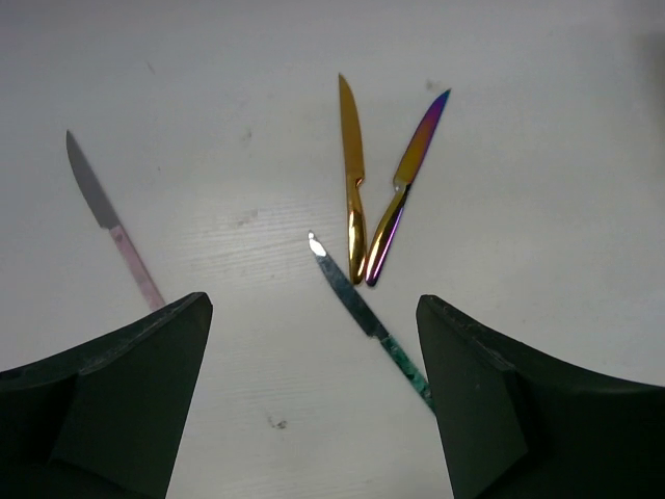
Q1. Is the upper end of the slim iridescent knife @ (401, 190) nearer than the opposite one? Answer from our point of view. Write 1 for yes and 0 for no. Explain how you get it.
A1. Ends: upper (442, 87); lower (364, 284)
Axis, lower to upper (right, down, forward): x=0.38, y=-0.90, z=0.21
Result: 0

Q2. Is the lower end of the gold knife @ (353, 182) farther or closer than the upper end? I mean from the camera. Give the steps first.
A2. Ends: lower (359, 284); upper (347, 73)
Axis, upper to lower (right, down, forward): x=0.04, y=0.97, z=-0.23
Result: closer

